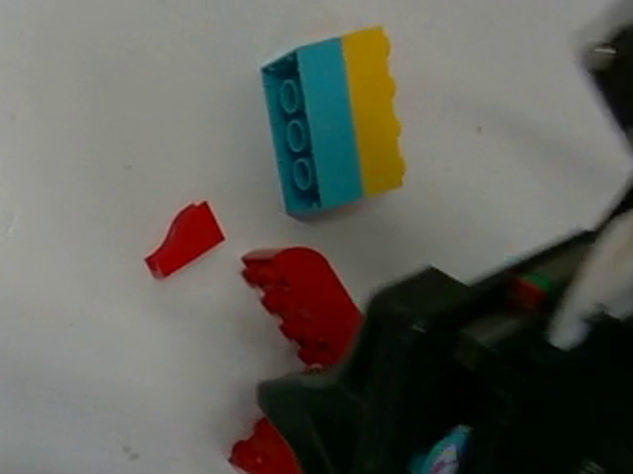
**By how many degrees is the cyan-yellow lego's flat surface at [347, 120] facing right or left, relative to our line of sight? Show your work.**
Normal (right, down, forward): x=0.52, y=-0.02, z=-0.85
Result: Right by 33 deg

